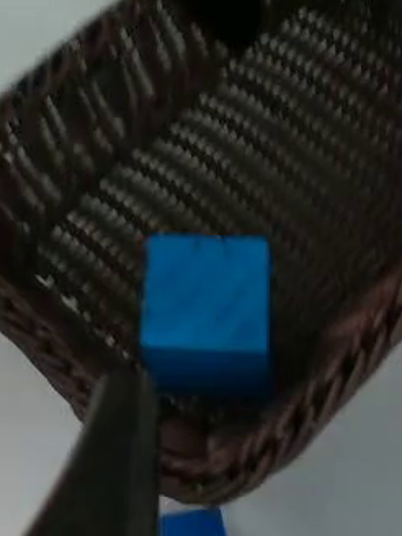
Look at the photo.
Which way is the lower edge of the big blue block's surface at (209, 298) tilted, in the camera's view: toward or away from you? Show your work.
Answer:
Normal (right, down, forward): (0.07, -0.42, -0.90)
Result: toward me
